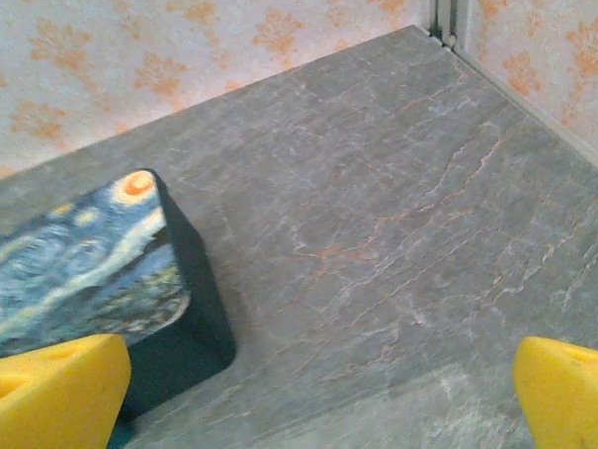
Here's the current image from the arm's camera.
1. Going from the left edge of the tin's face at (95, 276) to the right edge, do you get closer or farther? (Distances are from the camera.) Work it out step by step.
Normal (right, down, forward): x=-0.24, y=-0.58, z=-0.78
Result: Closer
